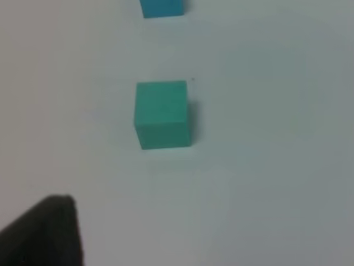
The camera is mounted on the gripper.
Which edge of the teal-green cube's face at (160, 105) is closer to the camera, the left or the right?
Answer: The right edge
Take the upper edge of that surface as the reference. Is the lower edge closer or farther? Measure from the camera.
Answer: Closer
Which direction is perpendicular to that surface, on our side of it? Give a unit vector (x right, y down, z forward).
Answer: x=-0.10, y=-0.52, z=-0.85
